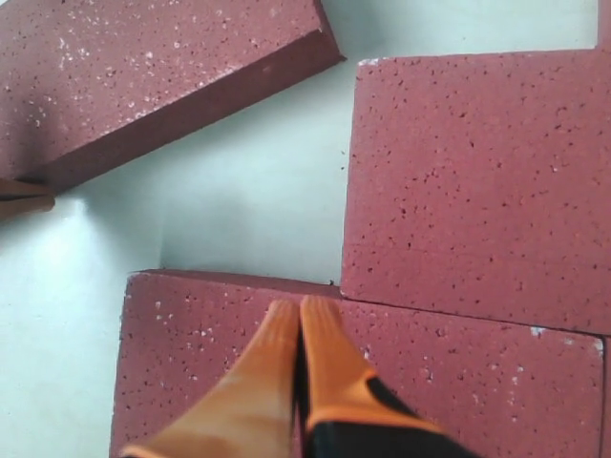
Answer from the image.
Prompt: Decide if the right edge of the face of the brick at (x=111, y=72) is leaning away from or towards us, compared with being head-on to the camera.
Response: Towards

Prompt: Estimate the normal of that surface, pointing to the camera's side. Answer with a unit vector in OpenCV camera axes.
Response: (-0.31, -0.01, -0.95)

